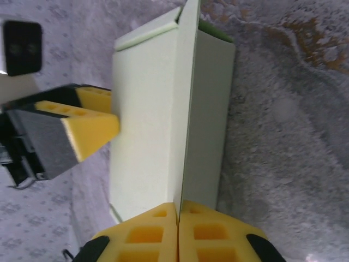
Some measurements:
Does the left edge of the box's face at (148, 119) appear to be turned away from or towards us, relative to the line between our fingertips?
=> away
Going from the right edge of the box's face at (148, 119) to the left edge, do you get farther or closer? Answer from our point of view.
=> farther
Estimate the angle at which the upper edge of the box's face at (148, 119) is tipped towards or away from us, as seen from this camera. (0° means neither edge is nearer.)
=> 0°
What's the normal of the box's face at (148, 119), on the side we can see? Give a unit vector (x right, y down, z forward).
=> [-0.82, 0.03, -0.57]
